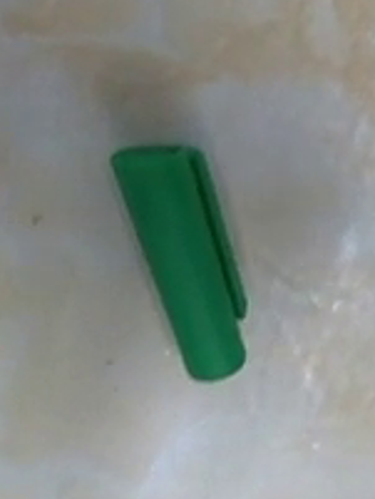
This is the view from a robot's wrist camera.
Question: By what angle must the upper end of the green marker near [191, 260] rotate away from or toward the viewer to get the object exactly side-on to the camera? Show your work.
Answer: Ends: upper [158, 139]; lower [223, 378]
Axis, lower to upper (right, down, forward): x=-0.24, y=-0.90, z=-0.36
Result: turn it away from the viewer by 22°

